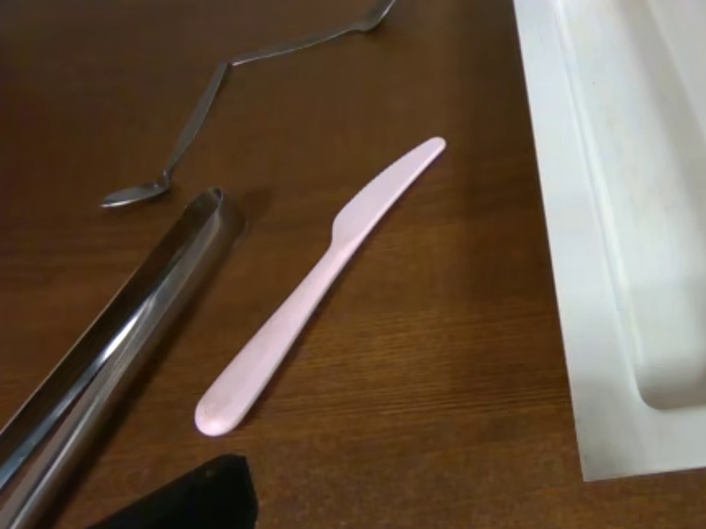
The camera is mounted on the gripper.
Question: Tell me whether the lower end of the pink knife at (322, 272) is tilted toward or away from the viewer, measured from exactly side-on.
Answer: toward

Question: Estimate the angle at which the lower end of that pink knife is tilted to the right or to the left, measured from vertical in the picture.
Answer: left by 37 deg

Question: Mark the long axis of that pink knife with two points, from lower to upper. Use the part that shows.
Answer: (204, 433) and (429, 128)

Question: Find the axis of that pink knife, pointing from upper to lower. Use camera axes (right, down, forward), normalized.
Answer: [-0.54, 0.78, -0.32]

